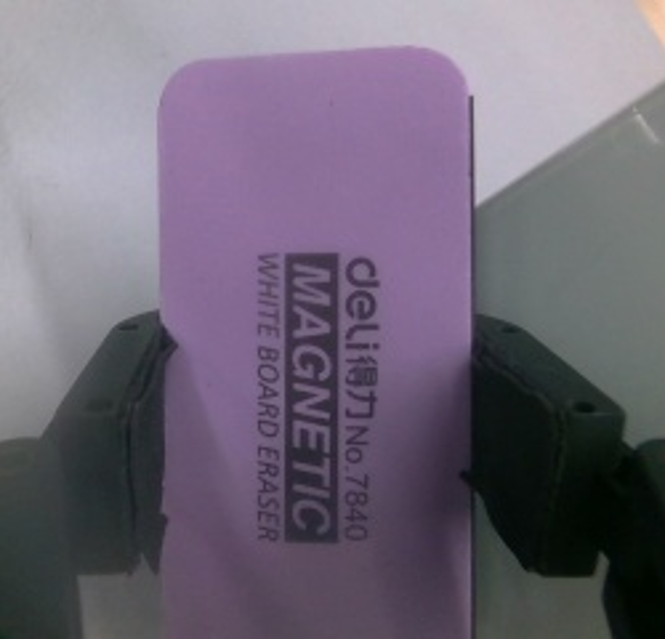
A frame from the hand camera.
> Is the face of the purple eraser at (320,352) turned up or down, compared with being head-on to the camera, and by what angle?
0°
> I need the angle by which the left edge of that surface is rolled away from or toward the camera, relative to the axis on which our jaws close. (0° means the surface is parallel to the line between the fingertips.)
7° away
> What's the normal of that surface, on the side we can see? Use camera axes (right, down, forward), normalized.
x=0.01, y=-0.06, z=-1.00
